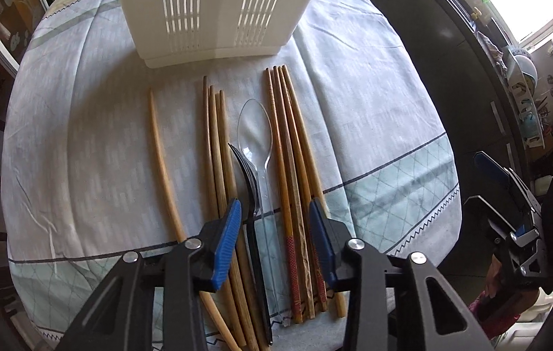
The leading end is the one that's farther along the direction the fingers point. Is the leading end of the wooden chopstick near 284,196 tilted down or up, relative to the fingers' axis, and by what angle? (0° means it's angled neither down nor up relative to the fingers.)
up by 61 degrees

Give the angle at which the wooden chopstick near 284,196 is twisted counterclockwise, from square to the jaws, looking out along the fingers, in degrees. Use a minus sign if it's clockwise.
8

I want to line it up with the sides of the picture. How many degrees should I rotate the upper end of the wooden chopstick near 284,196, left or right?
turn it right by 7 degrees

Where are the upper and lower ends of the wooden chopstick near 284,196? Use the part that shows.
268,67 and 299,323

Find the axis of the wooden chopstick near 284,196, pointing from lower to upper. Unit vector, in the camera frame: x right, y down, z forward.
[-0.12, -0.99, 0.12]

